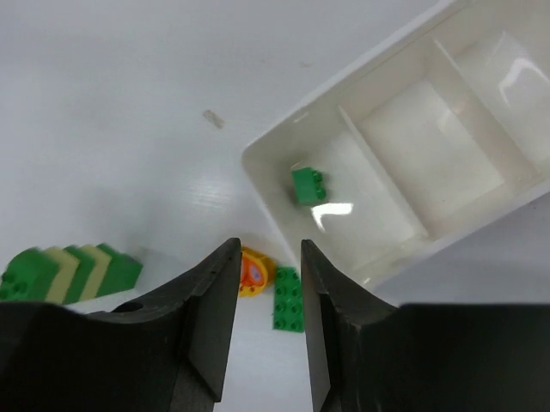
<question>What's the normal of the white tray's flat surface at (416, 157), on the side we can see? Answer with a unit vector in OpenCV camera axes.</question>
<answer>[-0.32, -0.05, -0.95]</answer>
